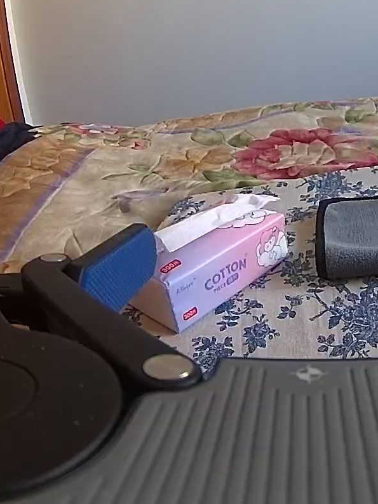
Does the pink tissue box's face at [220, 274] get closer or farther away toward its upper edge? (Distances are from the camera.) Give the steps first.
Normal (right, down, forward): x=0.63, y=0.25, z=-0.74
Result: Closer
